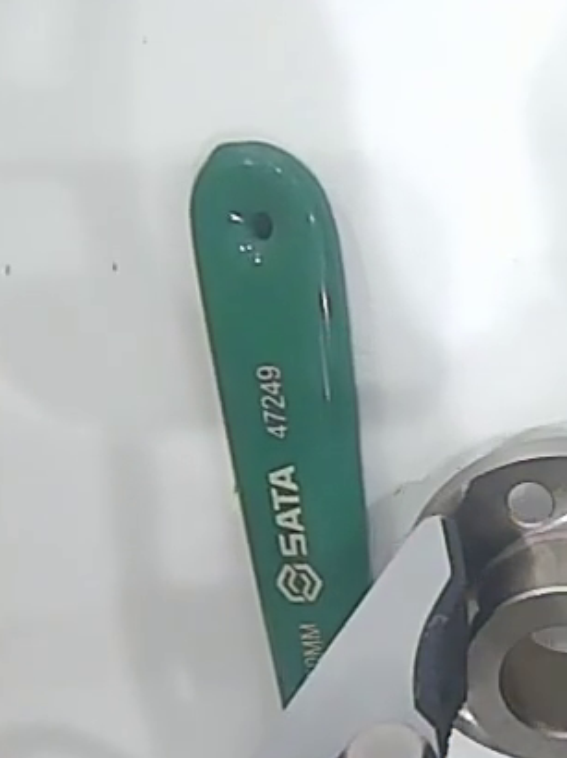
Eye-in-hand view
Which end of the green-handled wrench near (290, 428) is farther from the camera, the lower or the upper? lower
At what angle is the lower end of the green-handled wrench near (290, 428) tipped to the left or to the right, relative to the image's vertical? right by 8°
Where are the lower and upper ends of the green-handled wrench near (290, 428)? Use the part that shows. (329, 693) and (250, 142)
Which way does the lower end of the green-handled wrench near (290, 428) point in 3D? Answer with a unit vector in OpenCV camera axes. (0.11, 0.97, 0.21)
